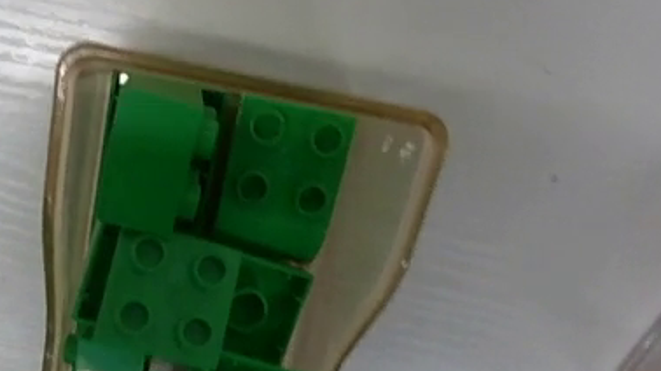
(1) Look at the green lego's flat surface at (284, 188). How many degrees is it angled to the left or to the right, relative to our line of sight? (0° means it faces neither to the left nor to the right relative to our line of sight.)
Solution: 4° to the right
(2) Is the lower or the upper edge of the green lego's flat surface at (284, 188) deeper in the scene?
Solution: The lower edge
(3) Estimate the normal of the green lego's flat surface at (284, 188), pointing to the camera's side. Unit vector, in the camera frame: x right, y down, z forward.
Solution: x=0.13, y=0.24, z=-0.96
